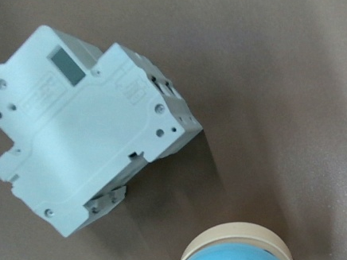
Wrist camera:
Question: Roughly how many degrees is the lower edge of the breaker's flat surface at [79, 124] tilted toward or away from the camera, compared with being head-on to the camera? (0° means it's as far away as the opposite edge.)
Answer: away by 2°

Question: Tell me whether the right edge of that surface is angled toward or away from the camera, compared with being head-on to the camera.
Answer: toward

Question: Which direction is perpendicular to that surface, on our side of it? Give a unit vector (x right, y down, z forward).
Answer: [-0.29, 0.03, -0.96]

